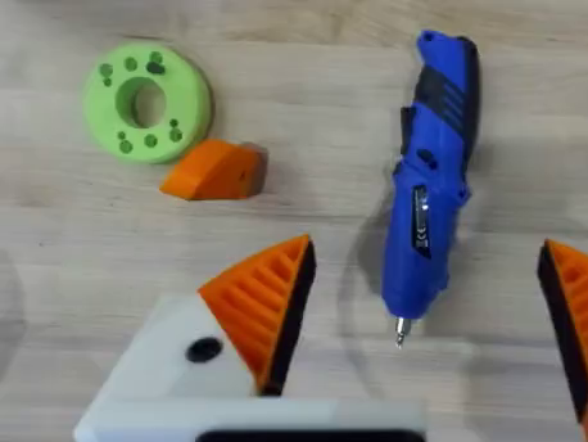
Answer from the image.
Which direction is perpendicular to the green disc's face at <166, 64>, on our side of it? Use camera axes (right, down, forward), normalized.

[-0.27, 0.05, -0.96]

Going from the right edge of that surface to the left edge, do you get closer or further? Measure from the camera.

further

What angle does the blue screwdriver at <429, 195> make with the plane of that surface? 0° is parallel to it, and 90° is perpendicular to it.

3°

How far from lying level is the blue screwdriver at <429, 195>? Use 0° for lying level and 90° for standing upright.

3°

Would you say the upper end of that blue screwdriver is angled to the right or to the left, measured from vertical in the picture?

right

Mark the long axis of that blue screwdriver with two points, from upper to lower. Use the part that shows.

<458, 35> and <402, 348>

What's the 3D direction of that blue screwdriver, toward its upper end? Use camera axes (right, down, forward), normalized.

[0.17, -0.99, -0.05]

